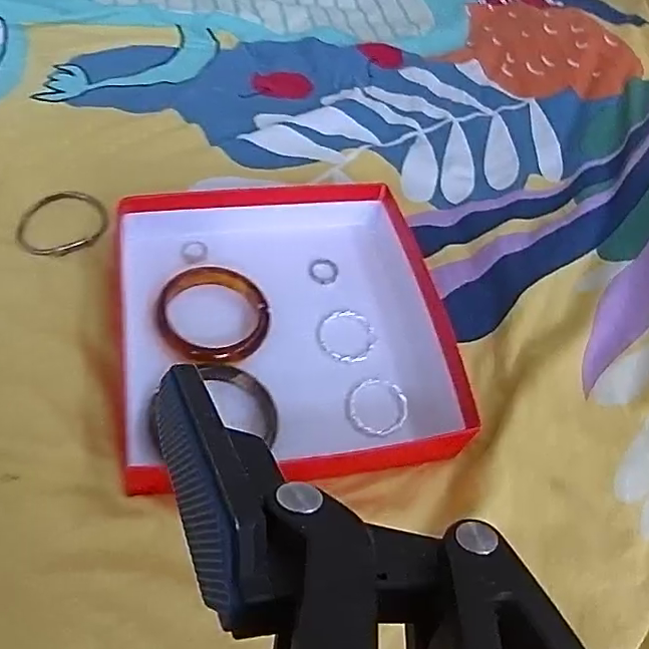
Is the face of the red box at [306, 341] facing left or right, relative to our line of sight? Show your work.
Normal (right, down, forward): x=0.19, y=-0.59, z=-0.79
Result: Right
